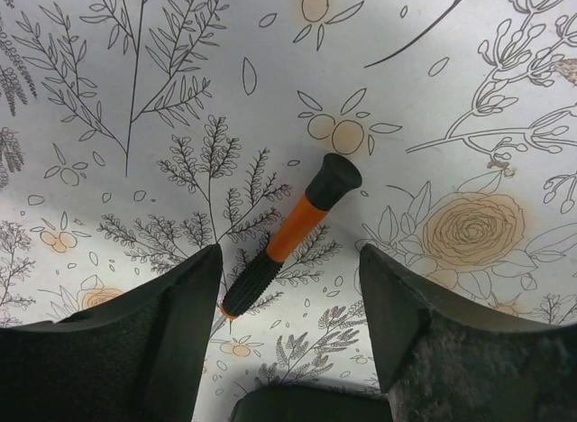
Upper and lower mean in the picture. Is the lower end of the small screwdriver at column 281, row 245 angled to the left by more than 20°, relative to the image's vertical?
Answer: yep
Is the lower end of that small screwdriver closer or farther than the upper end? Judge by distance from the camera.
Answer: farther
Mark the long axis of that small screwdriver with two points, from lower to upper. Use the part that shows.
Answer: column 210, row 335 and column 348, row 160
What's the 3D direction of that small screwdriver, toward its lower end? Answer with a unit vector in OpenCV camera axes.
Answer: [-0.51, 0.68, 0.53]
